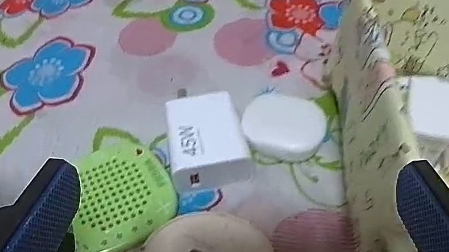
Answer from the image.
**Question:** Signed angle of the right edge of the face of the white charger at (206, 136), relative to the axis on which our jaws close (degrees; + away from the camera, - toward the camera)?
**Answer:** -1

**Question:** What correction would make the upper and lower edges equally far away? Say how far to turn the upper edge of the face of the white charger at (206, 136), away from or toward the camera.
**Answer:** turn it toward the camera by 38°

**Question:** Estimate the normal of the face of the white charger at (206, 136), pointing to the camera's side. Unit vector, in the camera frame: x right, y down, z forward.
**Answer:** [-0.03, -0.64, -0.77]

